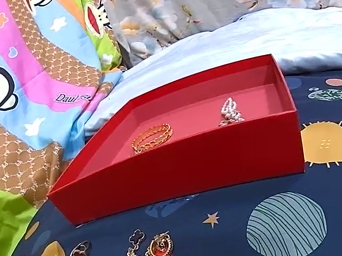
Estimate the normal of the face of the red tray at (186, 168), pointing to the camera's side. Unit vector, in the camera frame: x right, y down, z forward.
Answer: (-0.24, 0.46, -0.86)
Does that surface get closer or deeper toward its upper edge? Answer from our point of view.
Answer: closer
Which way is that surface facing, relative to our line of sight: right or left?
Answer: left
